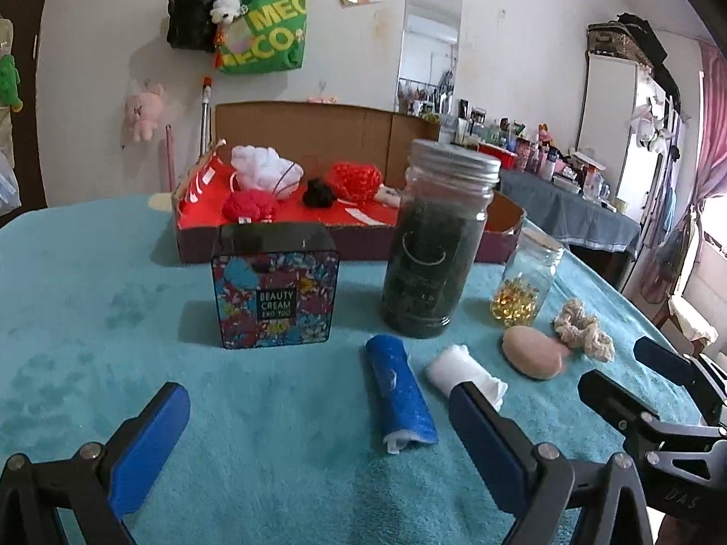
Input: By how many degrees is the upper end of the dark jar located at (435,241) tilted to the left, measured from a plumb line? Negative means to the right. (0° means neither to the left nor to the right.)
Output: 0
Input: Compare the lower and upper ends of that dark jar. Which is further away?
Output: Lower
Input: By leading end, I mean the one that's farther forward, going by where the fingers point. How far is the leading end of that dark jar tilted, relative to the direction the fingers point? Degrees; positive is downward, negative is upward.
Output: 72
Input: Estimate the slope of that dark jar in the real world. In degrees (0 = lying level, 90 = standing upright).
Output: 89 deg
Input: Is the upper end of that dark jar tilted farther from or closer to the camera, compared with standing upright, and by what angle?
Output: Farther by 1 deg
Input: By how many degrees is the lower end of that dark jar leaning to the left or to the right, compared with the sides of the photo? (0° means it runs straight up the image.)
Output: Left by 14 deg
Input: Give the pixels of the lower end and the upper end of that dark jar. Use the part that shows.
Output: (407,336) and (456,145)
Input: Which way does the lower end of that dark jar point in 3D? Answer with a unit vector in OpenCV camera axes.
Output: (-0.15, 0.87, 0.47)
